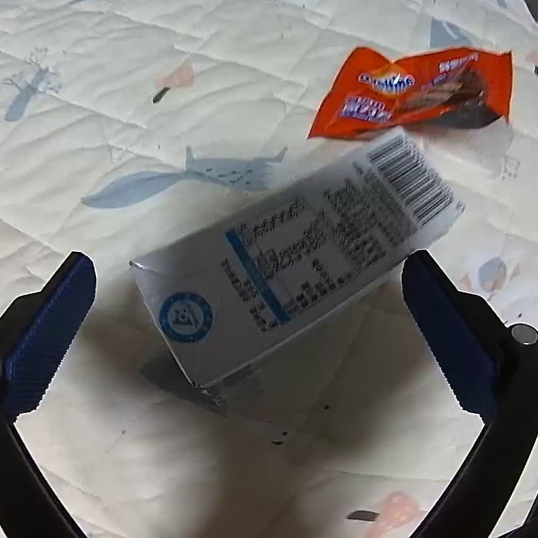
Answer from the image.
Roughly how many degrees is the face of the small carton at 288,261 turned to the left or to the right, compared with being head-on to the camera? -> To the right by 9°.
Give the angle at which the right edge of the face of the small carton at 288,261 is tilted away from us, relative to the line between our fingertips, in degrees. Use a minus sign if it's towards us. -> 2
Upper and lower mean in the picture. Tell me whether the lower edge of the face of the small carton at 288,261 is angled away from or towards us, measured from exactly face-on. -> Towards us.
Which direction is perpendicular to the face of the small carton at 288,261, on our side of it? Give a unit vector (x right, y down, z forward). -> (0.11, -0.25, -0.96)
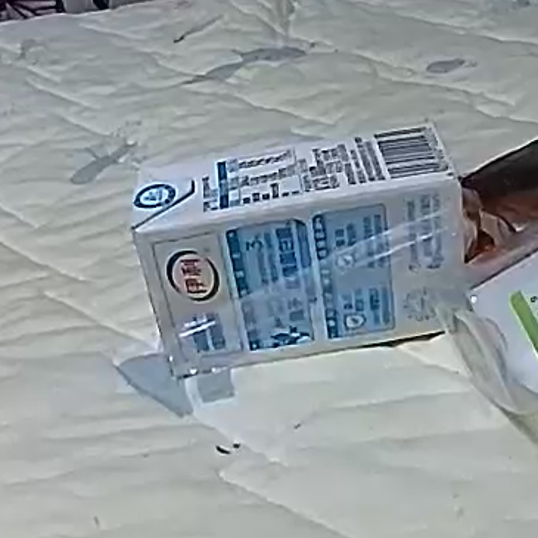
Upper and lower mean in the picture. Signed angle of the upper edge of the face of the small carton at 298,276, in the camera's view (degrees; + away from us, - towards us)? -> -35
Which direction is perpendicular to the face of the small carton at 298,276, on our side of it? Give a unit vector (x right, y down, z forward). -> (0.06, 0.56, -0.83)
